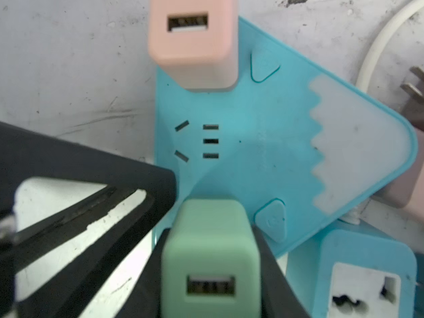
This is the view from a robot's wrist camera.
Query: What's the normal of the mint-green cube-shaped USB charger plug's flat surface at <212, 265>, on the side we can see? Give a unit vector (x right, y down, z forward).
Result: [-0.03, 0.06, -1.00]
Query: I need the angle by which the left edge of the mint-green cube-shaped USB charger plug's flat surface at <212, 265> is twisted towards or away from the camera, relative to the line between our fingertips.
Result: Away by 3 deg.
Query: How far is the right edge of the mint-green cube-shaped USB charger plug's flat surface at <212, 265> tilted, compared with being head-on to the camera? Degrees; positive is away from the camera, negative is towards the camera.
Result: -2
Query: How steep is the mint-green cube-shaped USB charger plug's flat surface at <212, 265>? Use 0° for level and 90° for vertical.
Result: 5 deg.
